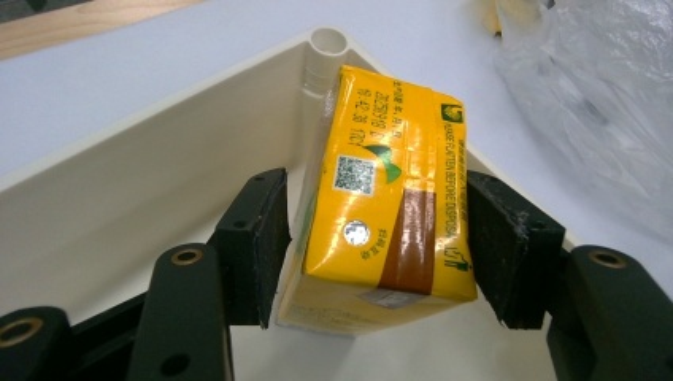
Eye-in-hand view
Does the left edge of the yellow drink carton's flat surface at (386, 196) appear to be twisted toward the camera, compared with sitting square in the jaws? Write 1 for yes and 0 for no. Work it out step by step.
Normal (right, down, forward): [0.19, -0.34, -0.92]
Line between the fingertips: [1.00, 0.00, 0.00]
Result: 1
